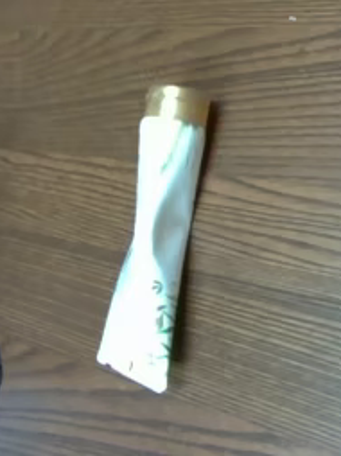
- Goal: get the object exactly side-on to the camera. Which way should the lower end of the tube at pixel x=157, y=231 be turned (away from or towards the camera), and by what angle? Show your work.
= Ends: lower x=128, y=389; upper x=184, y=87
Axis, upper to lower (right, down, forward): [-0.17, 0.98, 0.08]
Result: Turn it 5° towards the camera.
